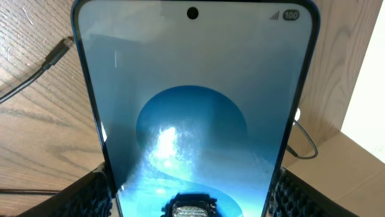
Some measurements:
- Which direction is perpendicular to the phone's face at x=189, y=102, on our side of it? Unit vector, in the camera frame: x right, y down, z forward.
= (-0.04, 0.43, -0.90)
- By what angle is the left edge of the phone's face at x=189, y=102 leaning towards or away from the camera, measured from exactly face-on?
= away from the camera by 4°
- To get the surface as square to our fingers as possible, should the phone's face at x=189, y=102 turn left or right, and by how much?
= turn it right by 2°
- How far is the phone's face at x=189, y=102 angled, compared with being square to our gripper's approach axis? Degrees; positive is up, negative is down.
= 1
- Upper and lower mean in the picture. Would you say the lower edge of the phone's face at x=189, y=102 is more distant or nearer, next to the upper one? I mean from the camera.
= more distant
